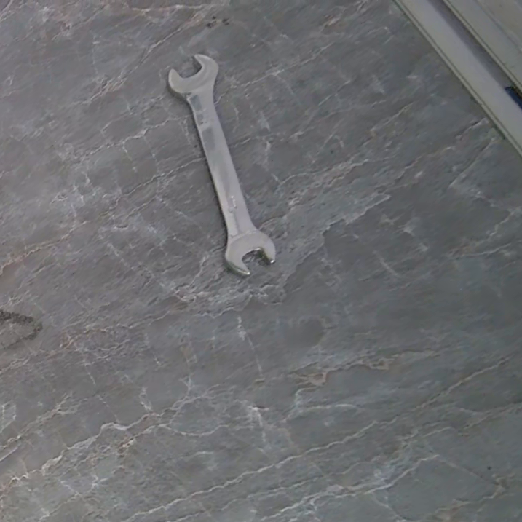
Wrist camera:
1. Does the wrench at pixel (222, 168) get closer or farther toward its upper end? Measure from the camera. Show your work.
Ends: upper (189, 58); lower (253, 273)
Axis, lower to upper (right, down, forward): [-0.29, -0.85, 0.44]
Result: Farther.
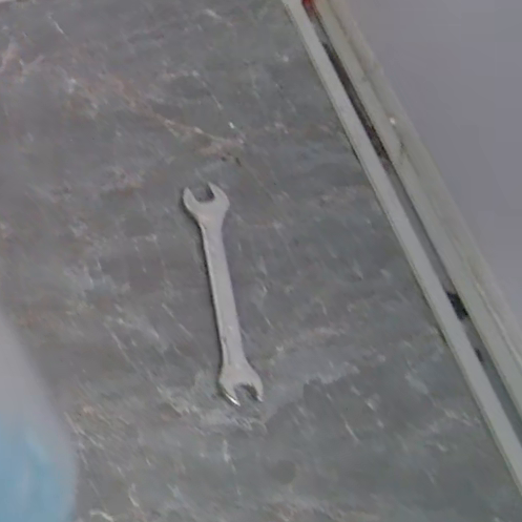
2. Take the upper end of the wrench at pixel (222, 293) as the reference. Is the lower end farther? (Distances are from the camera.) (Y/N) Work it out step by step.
Ends: lower (241, 404); upper (203, 184)
Axis, upper to lower (right, down, forward): [0.16, 0.87, -0.47]
Result: N
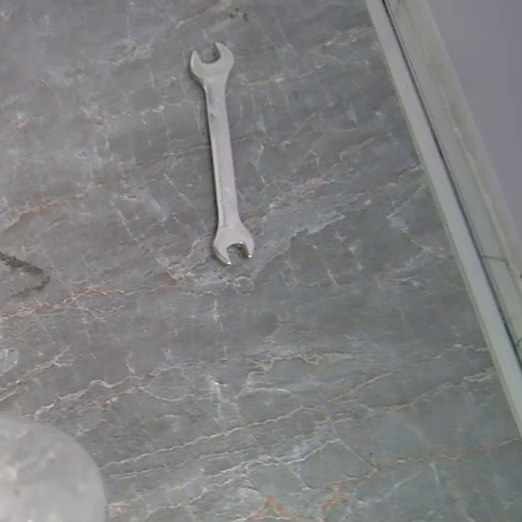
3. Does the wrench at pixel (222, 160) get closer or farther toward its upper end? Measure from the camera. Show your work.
Ends: upper (210, 44); lower (233, 263)
Axis, lower to upper (right, down, forward): [-0.15, -0.92, 0.36]
Result: Farther.
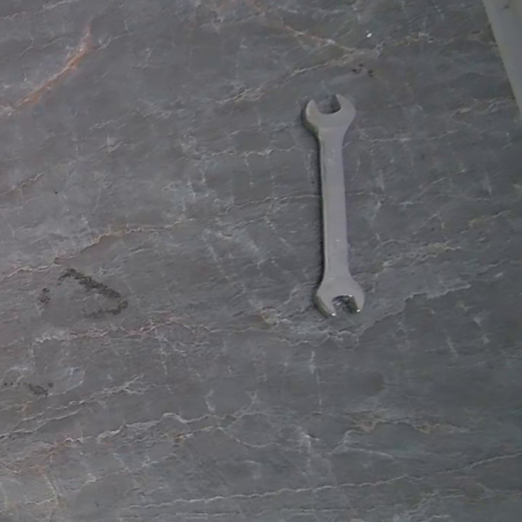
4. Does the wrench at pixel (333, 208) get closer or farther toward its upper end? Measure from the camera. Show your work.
Ends: upper (330, 92); lower (337, 315)
Axis, lower to upper (right, down, forward): [-0.07, -0.85, 0.52]
Result: Farther.
